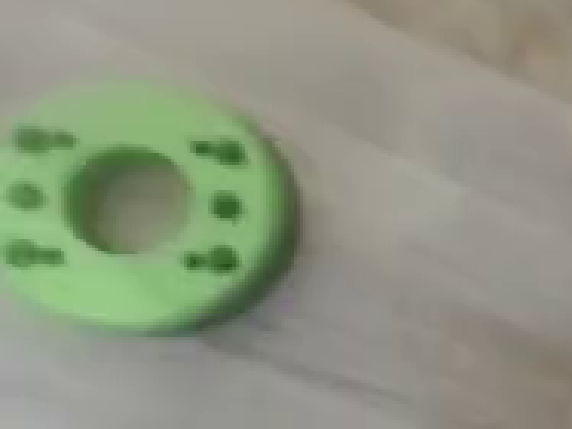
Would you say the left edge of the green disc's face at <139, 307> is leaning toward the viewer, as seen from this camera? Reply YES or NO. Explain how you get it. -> Normal (right, down, forward): x=-0.23, y=-0.19, z=-0.96
Result: NO
